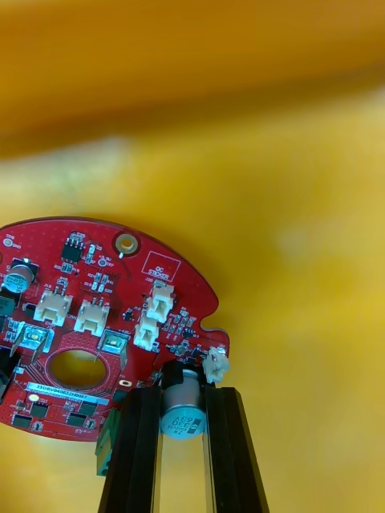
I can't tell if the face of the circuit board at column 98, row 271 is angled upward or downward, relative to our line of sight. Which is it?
down
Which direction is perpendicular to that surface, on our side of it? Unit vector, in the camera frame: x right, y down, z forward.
[0.11, 0.38, -0.92]
